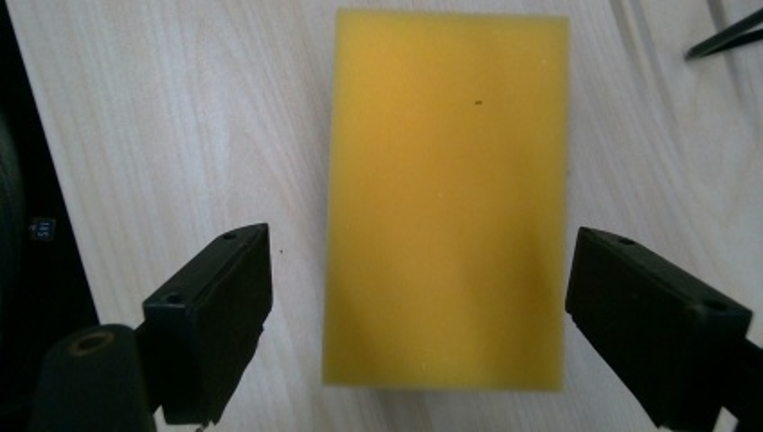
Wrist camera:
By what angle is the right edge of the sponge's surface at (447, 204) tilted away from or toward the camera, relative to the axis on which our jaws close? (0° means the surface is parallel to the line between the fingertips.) 0 degrees.
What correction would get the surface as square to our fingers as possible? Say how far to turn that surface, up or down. Turn it down by 17 degrees.
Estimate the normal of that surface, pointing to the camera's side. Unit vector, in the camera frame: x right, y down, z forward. [0.01, 0.02, -1.00]
